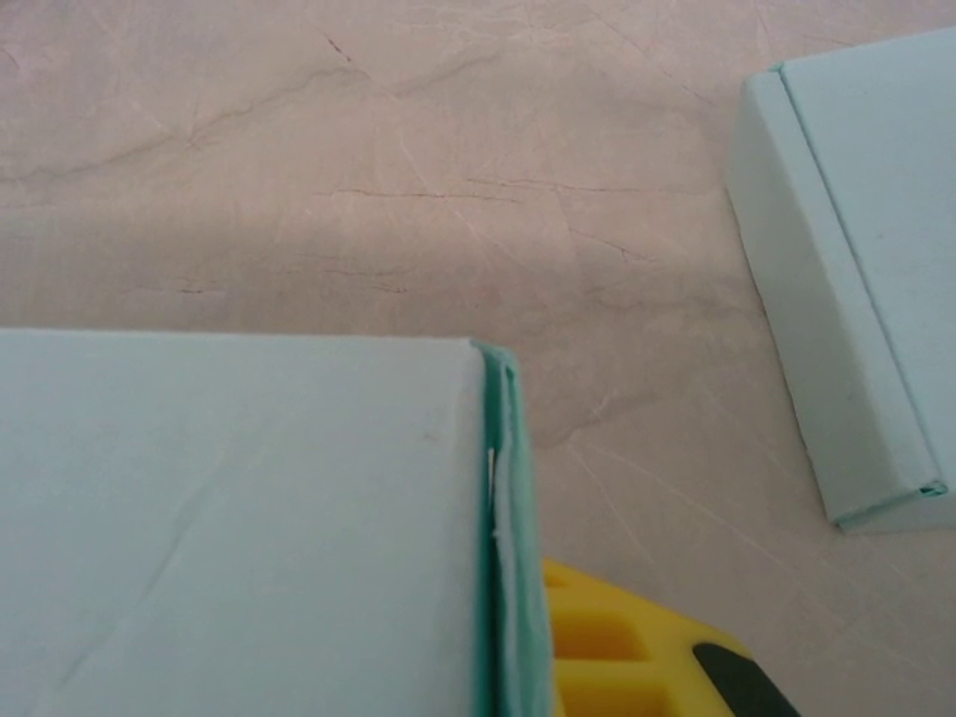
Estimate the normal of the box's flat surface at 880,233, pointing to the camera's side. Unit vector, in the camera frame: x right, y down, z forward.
(-0.19, -0.37, -0.91)

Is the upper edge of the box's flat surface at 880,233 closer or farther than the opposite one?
Farther.

